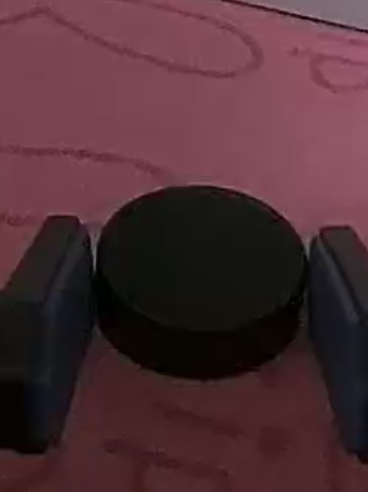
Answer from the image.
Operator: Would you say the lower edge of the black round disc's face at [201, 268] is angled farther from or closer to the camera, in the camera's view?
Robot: Closer to the camera
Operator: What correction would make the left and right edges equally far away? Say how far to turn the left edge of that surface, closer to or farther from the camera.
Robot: Turn it farther from the camera by 2°
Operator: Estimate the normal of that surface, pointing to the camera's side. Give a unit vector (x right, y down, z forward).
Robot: x=0.01, y=-0.61, z=-0.79
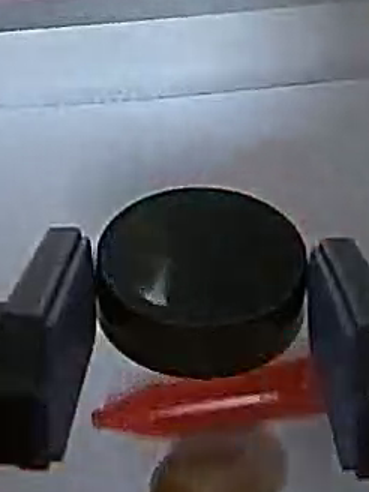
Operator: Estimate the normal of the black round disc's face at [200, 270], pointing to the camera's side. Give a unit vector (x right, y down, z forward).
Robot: x=0.03, y=-0.78, z=-0.63
